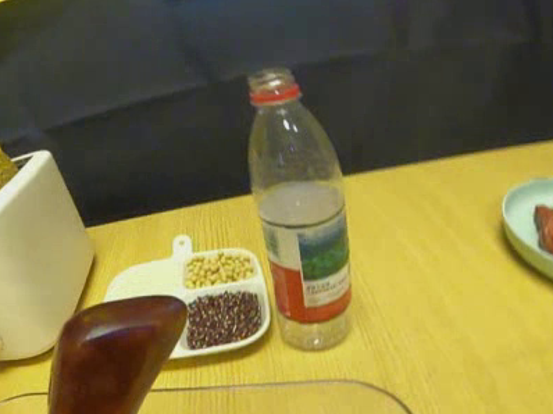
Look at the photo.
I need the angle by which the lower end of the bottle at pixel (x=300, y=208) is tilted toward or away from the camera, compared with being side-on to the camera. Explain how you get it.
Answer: Ends: lower (x=313, y=349); upper (x=269, y=69)
Axis, upper to lower (right, down, forward): x=0.15, y=0.94, z=0.32
Result: away from the camera by 22°
